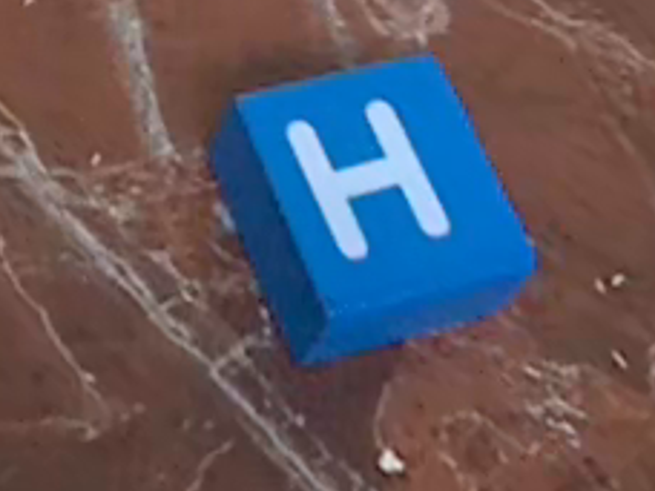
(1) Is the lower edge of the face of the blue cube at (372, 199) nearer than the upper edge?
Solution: Yes
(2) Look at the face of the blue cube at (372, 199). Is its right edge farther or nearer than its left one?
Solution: Farther
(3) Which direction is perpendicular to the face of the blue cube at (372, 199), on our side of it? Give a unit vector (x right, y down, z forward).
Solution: x=0.31, y=-0.40, z=-0.86
